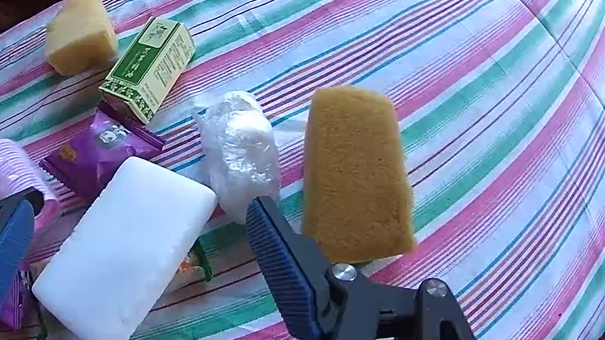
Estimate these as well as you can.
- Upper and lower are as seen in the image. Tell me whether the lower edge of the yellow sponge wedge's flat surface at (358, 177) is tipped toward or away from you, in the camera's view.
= Toward
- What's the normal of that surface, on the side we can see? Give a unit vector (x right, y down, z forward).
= (0.03, -0.19, -0.98)
